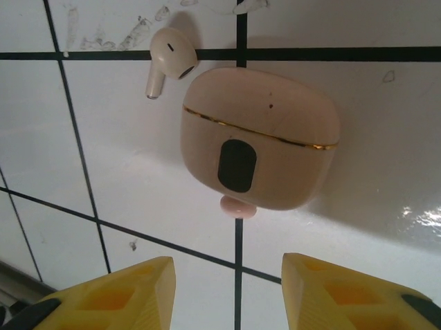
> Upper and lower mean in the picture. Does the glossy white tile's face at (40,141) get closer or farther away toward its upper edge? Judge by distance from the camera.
closer
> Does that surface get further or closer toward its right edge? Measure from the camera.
closer
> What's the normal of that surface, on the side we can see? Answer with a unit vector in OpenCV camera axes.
[-0.43, 0.36, -0.83]
